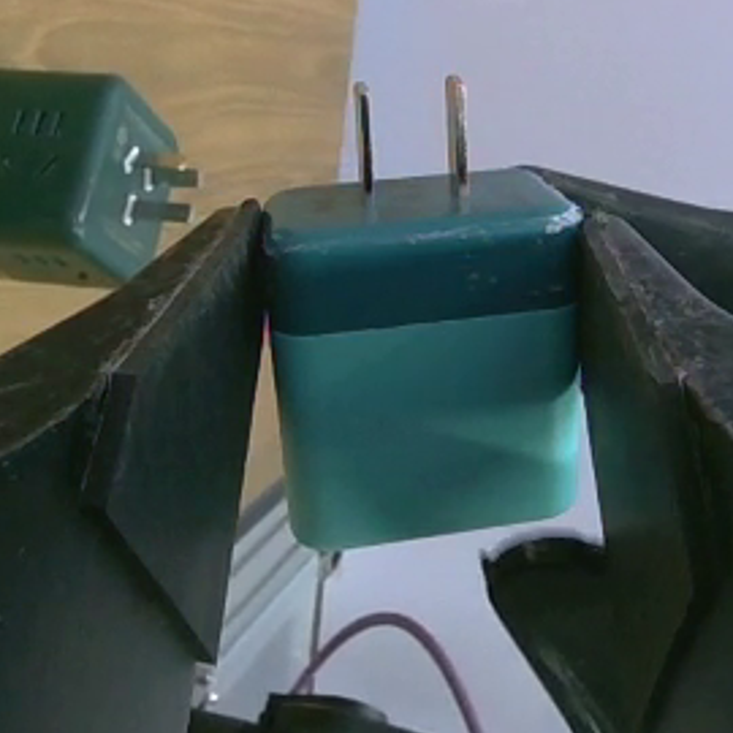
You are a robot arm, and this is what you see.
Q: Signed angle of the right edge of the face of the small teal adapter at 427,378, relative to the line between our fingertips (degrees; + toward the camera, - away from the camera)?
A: -10
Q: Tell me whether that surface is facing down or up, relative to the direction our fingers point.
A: up
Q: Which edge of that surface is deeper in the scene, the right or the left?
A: right
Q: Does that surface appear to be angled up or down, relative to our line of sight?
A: down
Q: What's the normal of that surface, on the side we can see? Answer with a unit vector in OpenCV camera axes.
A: x=0.08, y=0.40, z=-0.91
